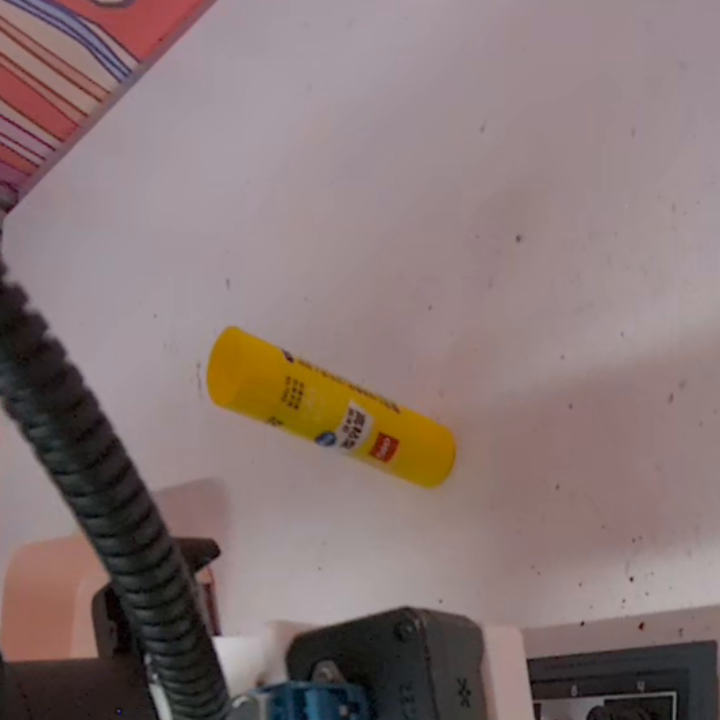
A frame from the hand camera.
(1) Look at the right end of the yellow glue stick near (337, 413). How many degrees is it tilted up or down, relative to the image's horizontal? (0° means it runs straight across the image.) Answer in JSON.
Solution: {"direction": "down", "degrees": 25}
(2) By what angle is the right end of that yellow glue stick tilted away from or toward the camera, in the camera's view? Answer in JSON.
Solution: {"direction": "away", "degrees": 32}
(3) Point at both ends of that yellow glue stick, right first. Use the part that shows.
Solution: (452, 466) and (210, 354)
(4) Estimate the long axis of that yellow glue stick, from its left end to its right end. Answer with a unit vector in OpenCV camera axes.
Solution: [0.78, 0.34, 0.52]
